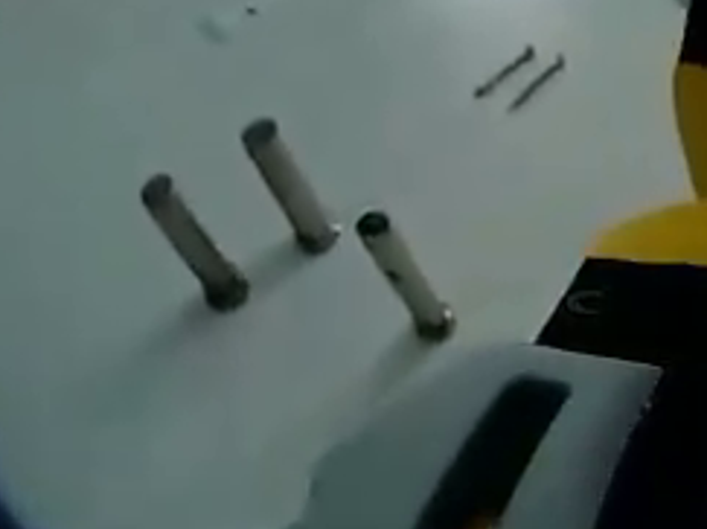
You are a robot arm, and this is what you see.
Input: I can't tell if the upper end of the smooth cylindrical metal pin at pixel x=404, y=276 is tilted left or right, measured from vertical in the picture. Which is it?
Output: Left.
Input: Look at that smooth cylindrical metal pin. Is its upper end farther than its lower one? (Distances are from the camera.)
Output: No.
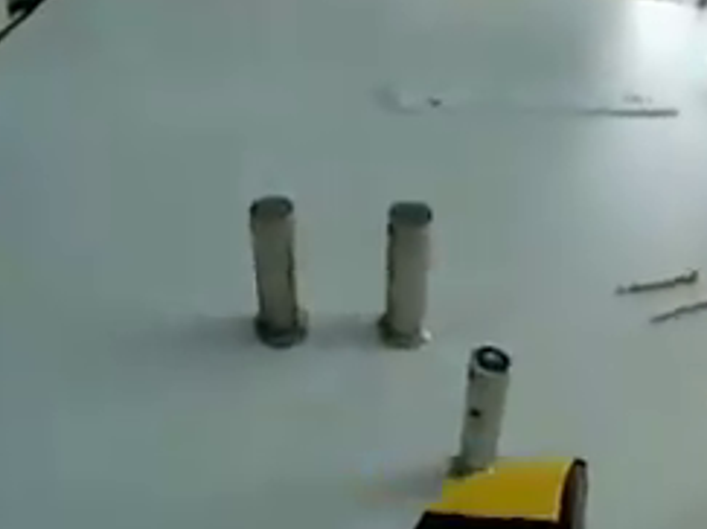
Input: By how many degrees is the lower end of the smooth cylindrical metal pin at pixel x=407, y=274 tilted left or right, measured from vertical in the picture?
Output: 4 deg left.
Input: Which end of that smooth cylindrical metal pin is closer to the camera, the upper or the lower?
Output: The upper end.
